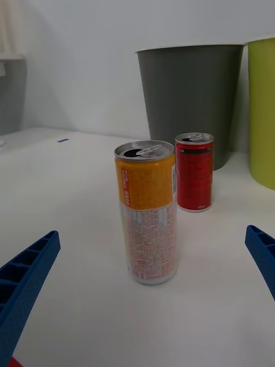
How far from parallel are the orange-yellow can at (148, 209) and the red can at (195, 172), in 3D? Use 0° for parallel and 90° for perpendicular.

1 deg.

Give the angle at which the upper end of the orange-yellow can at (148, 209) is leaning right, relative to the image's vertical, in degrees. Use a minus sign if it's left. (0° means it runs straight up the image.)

-5

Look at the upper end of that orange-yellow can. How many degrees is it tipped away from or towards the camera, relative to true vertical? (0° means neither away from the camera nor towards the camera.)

Away from the camera by 1 deg.

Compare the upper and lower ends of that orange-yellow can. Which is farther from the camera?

The lower end.

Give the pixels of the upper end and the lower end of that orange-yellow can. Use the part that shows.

(141, 141) and (155, 283)

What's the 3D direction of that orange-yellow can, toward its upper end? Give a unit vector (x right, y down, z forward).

[-0.10, -0.90, -0.42]

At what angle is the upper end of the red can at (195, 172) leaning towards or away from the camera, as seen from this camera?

Towards the camera by 24 deg.

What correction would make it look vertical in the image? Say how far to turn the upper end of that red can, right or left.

0 deg.

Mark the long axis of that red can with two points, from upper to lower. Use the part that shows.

(195, 132) and (195, 211)

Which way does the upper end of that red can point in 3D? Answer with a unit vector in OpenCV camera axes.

[-0.09, -0.90, -0.44]

